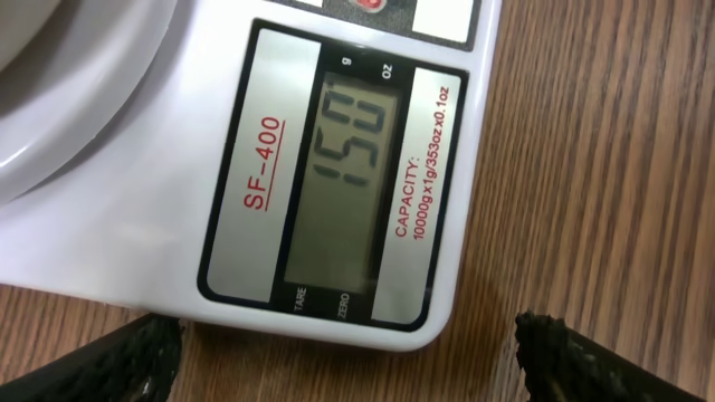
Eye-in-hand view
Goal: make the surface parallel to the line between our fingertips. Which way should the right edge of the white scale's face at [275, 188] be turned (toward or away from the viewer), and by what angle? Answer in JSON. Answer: {"turn": "toward", "degrees": 6}
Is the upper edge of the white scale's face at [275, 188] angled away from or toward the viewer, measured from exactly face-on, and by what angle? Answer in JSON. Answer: {"direction": "away", "degrees": 5}
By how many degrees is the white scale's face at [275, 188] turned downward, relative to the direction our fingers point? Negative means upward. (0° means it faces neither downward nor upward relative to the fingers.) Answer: -29
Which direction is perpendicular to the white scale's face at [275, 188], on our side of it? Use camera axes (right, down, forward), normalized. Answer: x=0.11, y=-0.04, z=-0.99
